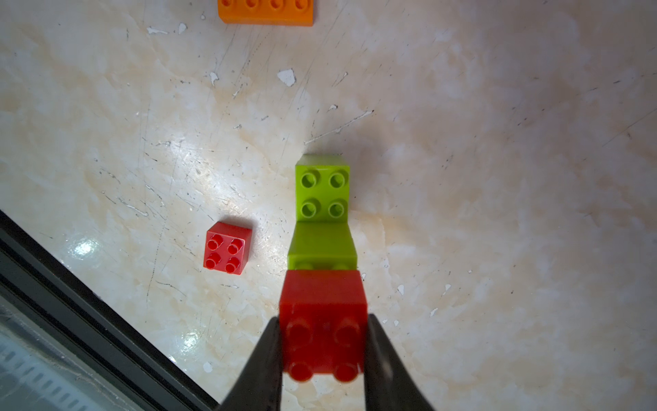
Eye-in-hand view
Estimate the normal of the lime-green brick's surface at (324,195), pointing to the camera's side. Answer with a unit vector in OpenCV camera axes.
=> x=0.04, y=0.20, z=-0.98
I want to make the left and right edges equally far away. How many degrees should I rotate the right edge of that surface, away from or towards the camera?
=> Turn it towards the camera by 1 deg
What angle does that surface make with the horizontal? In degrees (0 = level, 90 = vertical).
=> 5 deg
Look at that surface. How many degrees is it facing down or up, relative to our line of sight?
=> Down by 10 deg
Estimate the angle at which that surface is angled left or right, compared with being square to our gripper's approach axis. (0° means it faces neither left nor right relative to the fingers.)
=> Right by 1 deg
